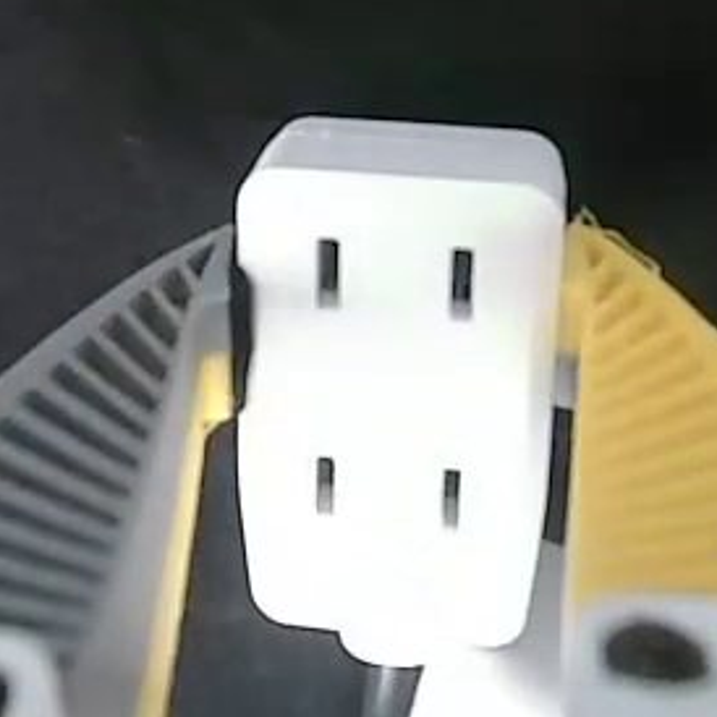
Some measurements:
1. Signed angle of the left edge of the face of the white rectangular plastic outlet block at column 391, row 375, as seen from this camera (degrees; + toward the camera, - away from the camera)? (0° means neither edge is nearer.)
-7
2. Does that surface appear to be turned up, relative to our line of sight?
no
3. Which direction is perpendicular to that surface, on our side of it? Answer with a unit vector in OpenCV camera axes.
x=-0.13, y=0.48, z=-0.87
